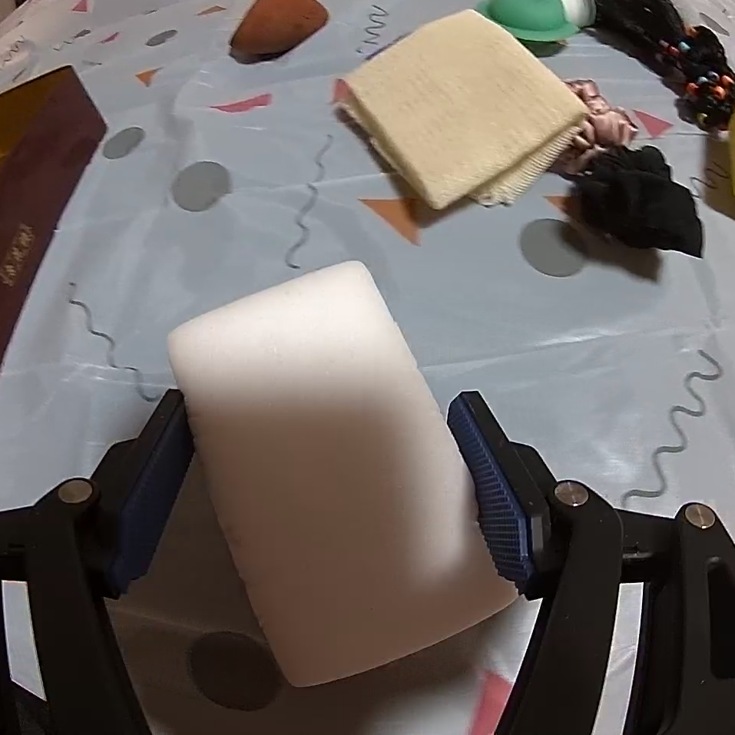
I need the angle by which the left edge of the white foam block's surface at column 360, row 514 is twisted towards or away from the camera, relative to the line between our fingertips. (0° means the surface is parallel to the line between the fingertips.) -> away by 2 deg
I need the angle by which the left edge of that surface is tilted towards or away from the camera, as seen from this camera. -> towards by 3 deg
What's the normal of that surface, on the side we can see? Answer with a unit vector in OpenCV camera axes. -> (0.06, -0.40, -0.91)
